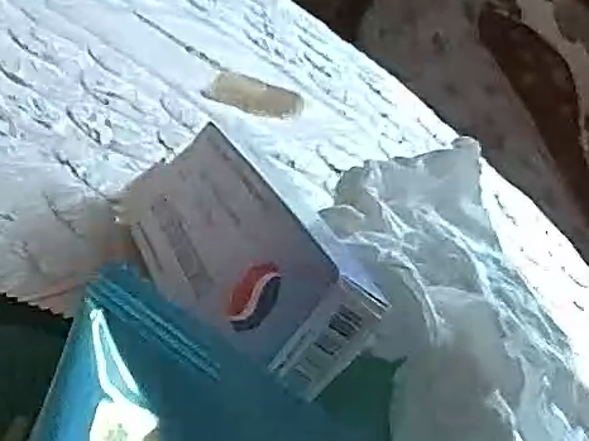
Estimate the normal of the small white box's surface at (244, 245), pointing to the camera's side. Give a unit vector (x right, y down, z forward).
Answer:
(-0.66, -0.46, -0.59)
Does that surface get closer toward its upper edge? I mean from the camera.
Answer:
No.
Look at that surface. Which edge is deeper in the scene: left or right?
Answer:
Left.
